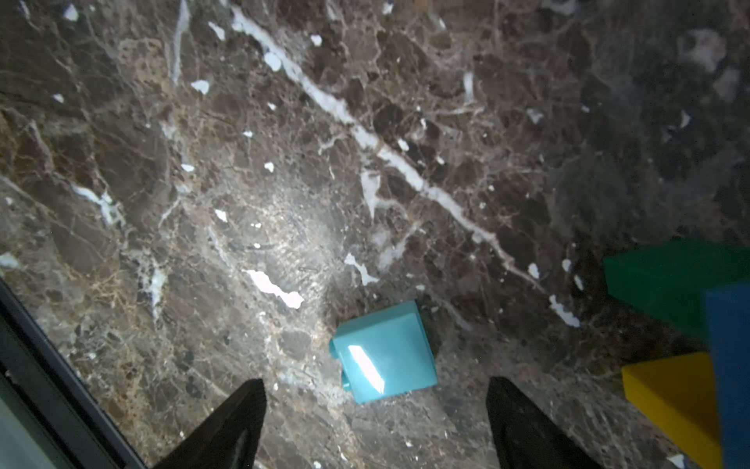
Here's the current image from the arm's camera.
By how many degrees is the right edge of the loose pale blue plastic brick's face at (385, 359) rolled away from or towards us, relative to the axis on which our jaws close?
6° towards us
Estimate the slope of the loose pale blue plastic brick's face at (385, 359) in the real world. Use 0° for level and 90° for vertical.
2°
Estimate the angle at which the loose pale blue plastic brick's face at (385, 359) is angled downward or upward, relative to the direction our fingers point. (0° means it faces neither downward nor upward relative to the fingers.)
18° upward
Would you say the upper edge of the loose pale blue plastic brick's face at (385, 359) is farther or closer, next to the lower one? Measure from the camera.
Closer
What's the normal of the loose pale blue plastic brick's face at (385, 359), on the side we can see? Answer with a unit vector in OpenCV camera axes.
[-0.10, 0.12, -0.99]
